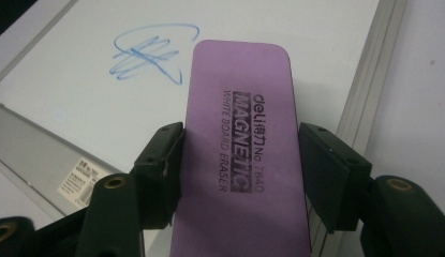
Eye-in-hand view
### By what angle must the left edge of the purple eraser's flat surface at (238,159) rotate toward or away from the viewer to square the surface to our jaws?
Turn it 3° toward the viewer.

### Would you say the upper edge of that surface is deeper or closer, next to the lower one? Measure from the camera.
Deeper.

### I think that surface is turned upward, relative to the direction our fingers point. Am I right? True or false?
True.

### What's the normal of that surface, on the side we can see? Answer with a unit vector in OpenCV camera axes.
(-0.02, -0.37, -0.93)

